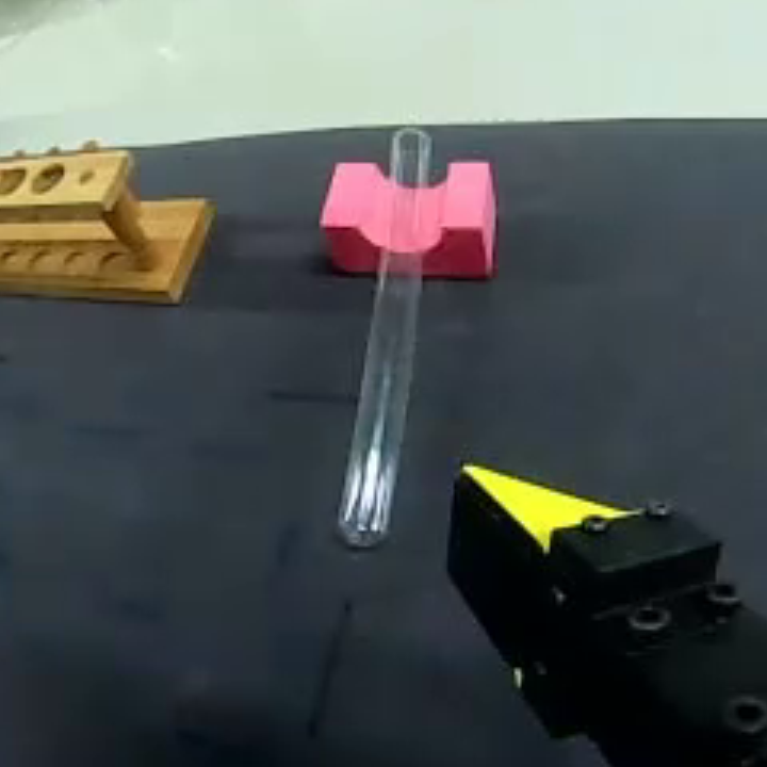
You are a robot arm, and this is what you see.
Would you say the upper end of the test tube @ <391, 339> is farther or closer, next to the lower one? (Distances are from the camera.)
Farther
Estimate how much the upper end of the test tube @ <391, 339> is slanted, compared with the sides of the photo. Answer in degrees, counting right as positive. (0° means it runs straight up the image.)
7
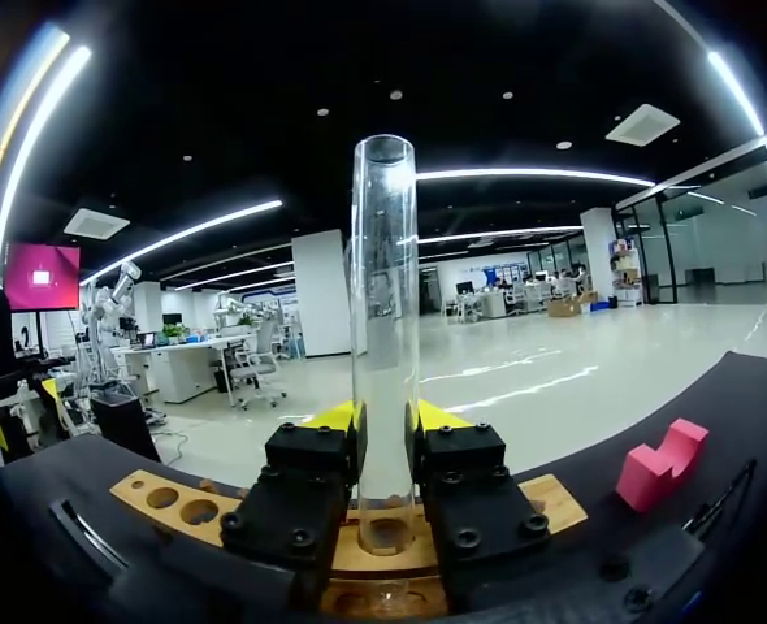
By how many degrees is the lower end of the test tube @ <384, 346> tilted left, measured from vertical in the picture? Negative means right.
0
